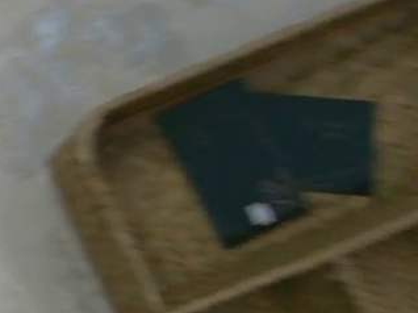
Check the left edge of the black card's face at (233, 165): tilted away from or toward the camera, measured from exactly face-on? Toward the camera
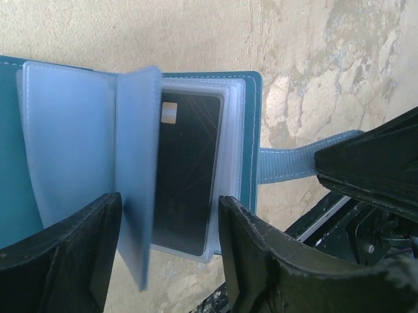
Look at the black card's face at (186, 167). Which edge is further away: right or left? The left edge
